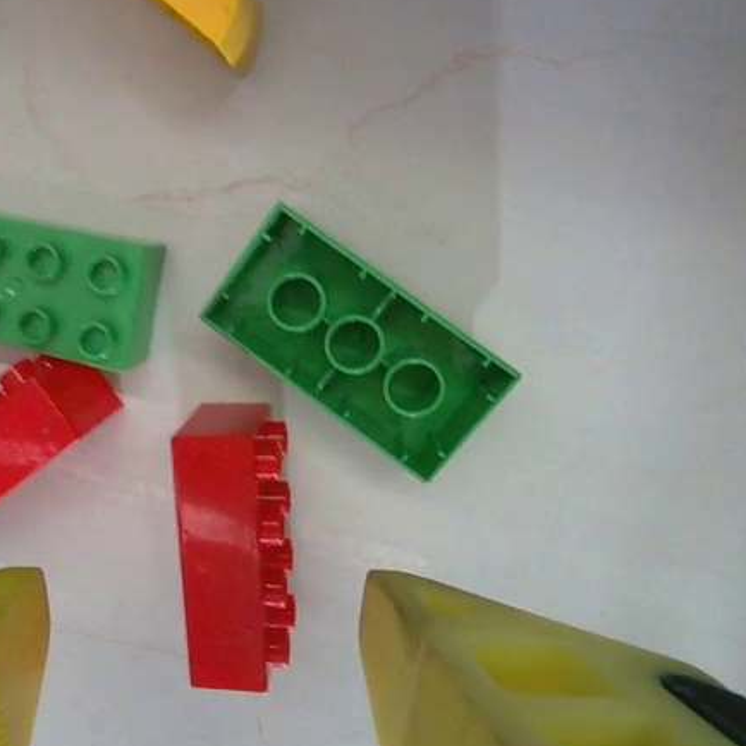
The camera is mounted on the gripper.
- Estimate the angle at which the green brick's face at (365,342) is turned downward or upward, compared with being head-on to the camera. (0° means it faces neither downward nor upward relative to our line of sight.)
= down by 8 degrees
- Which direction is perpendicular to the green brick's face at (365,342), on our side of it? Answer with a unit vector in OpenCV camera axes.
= [0.01, 0.19, -0.98]
